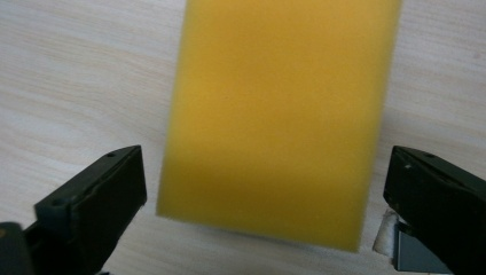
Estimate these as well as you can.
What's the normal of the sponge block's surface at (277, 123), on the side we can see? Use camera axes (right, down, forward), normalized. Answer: [-0.09, 0.02, -1.00]
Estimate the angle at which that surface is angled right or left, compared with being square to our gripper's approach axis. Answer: 6° left
